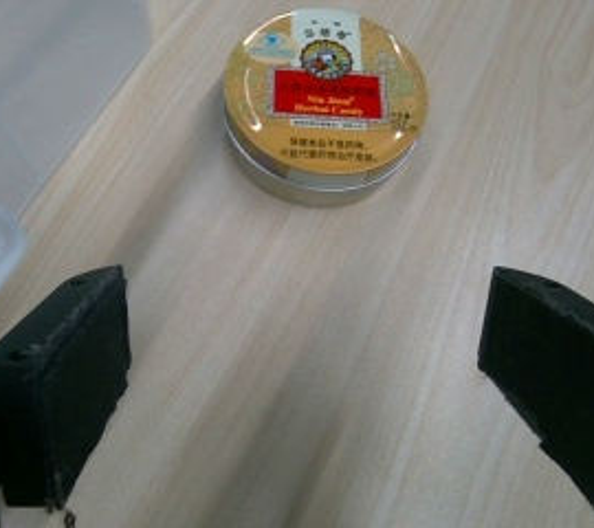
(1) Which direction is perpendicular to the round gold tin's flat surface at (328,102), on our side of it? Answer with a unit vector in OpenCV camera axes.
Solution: (0.12, -0.35, -0.93)
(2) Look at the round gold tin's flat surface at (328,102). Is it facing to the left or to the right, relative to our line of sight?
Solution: to the right
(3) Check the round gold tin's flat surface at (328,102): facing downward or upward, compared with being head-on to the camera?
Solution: upward
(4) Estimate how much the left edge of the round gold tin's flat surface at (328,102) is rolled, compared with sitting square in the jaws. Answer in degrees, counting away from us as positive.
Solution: -3
